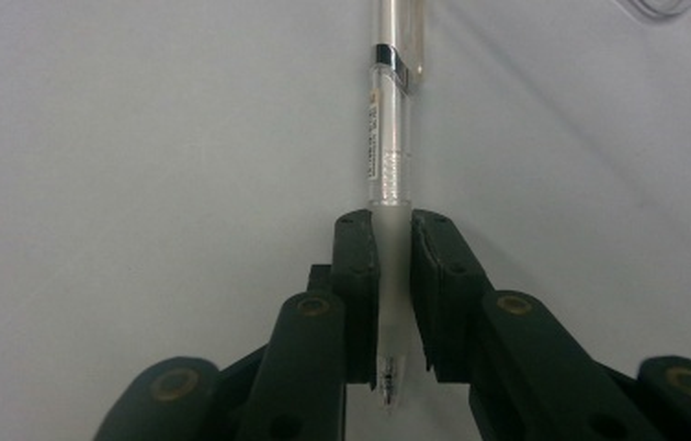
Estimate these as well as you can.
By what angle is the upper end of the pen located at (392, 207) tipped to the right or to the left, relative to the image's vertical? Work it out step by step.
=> Ends: upper (387, 0); lower (396, 409)
Result: 1 degree left
